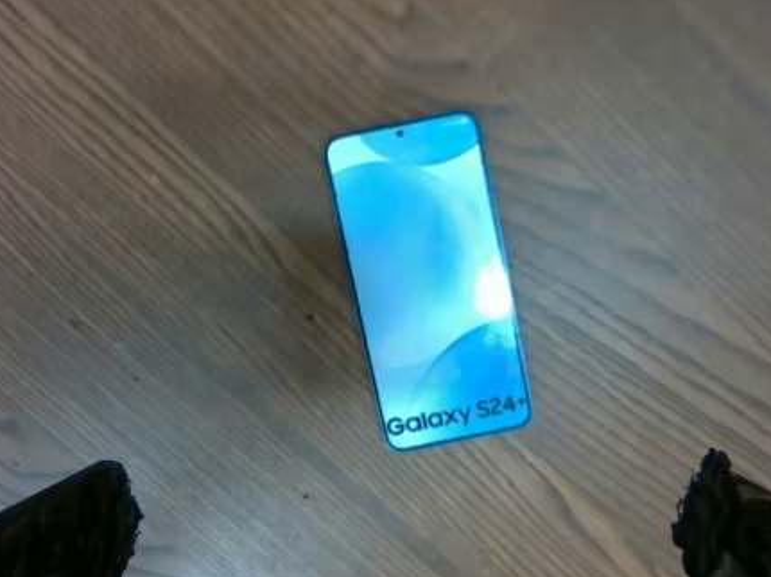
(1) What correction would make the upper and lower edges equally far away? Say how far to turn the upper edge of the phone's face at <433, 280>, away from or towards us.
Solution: Turn it away from us by 6°.
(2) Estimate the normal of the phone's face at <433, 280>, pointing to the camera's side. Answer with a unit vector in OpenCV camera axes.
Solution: (-0.06, 0.11, -0.99)
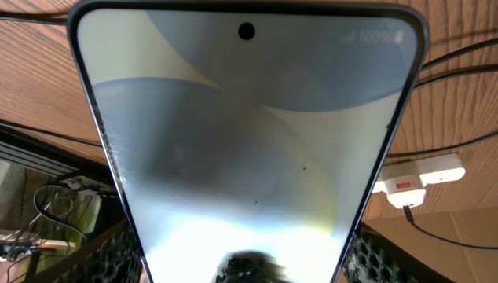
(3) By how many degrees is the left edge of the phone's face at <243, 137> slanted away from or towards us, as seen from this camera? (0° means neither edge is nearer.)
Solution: Away from us by 4°.
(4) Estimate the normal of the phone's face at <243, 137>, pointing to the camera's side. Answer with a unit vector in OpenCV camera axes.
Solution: (-0.04, 0.49, -0.87)
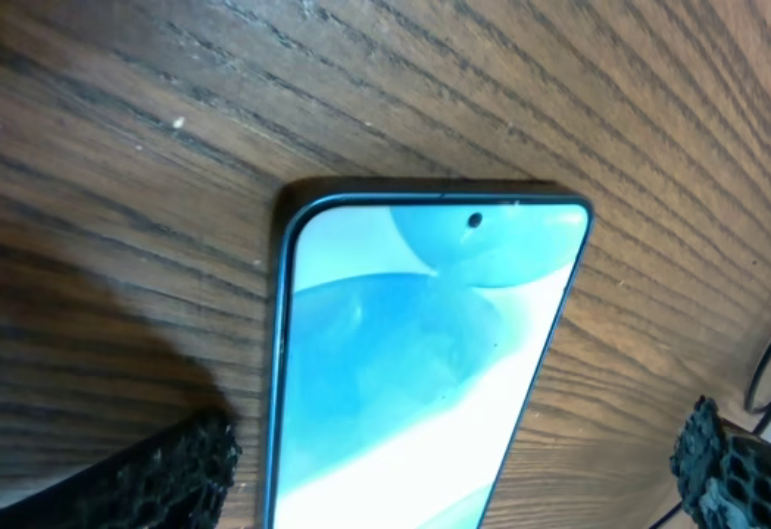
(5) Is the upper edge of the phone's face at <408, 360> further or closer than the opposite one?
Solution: Closer.
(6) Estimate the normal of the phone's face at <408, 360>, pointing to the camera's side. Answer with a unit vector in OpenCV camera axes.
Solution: (0.42, 0.48, -0.77)
